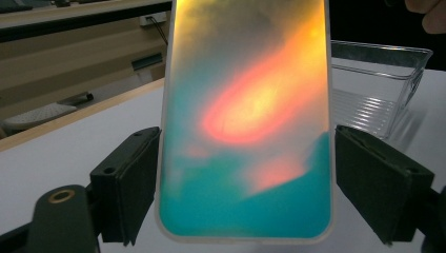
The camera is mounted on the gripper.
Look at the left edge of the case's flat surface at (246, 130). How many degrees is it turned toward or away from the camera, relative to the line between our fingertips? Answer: 1° away
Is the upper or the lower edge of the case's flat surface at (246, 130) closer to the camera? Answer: lower
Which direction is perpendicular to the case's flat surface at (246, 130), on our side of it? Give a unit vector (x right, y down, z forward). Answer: (-0.03, -0.16, -0.99)
